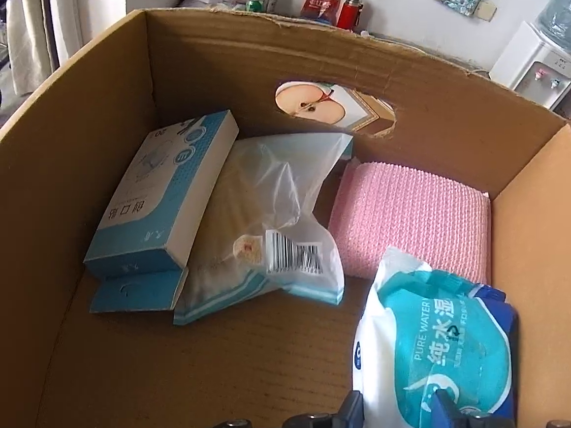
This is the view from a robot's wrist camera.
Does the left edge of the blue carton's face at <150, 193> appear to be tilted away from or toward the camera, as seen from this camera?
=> away
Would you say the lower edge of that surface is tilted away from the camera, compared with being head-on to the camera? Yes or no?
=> no
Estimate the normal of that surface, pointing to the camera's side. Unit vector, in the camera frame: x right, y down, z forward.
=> x=-0.25, y=-0.62, z=-0.74
